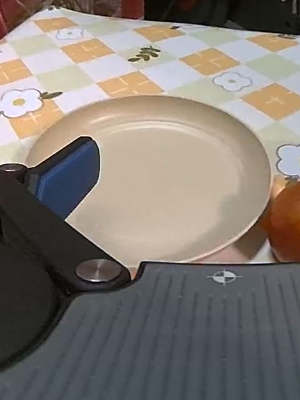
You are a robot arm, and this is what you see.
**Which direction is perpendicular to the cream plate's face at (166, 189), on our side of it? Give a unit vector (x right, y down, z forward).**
x=-0.06, y=-0.66, z=-0.75

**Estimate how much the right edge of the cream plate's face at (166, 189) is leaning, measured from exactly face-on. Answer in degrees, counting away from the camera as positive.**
-3

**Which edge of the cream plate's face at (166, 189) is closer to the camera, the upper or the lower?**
Lower

